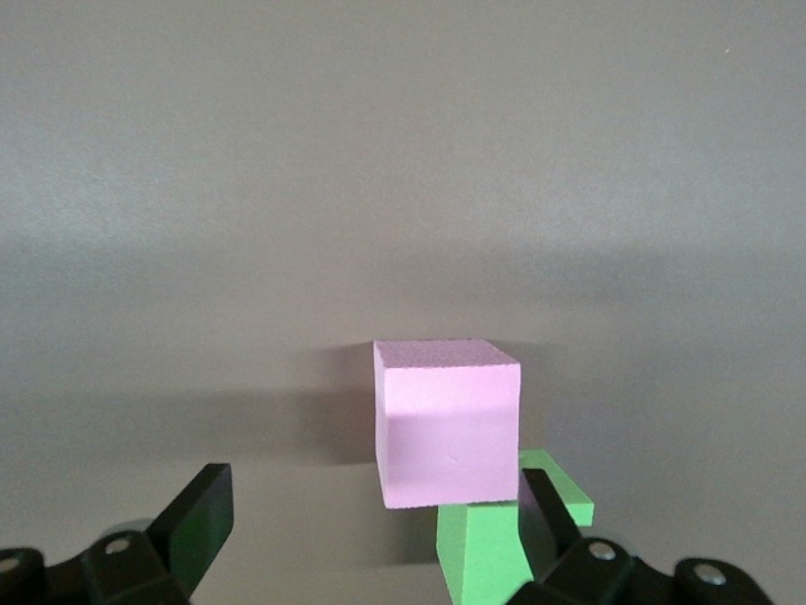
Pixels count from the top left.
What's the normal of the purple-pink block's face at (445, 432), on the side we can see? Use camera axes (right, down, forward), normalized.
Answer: [0.12, 0.12, -0.99]
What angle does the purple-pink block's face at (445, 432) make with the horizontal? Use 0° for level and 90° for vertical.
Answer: 1 degree
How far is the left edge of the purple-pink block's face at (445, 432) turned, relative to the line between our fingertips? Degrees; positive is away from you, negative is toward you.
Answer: -8
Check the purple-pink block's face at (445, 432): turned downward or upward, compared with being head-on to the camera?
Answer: down
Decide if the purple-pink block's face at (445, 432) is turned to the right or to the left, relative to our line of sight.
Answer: right
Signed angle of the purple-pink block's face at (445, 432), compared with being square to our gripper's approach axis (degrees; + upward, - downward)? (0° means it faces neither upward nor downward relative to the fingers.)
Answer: -3
